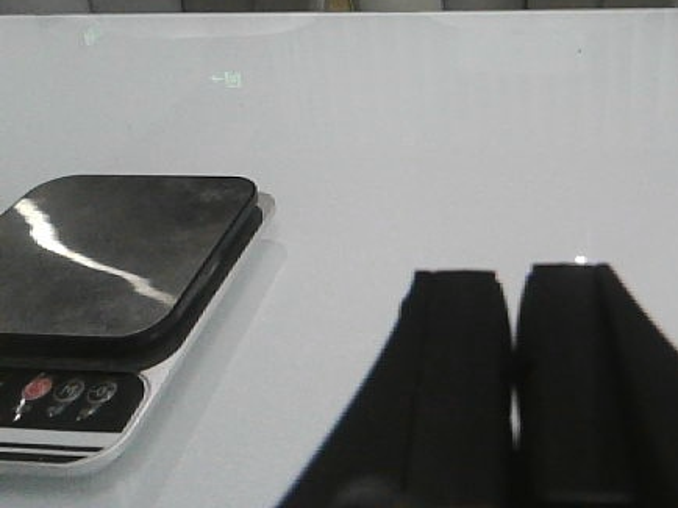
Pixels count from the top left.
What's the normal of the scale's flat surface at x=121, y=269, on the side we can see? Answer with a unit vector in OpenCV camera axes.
(-0.12, -0.82, -0.56)
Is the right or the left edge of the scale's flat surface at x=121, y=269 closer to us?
right
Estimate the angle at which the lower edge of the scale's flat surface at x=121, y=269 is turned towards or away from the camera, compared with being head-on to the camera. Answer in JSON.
{"direction": "towards", "degrees": 57}
